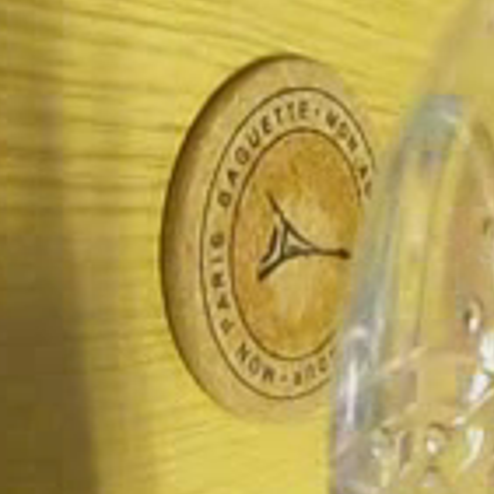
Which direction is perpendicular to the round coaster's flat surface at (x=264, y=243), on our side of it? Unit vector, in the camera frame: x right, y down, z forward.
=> x=0.77, y=-0.08, z=-0.64
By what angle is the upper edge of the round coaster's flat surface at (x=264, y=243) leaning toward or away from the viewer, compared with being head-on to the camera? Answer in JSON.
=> {"direction": "away", "degrees": 7}
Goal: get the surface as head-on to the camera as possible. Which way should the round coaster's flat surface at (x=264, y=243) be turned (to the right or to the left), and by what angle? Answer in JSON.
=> {"turn": "left", "degrees": 51}
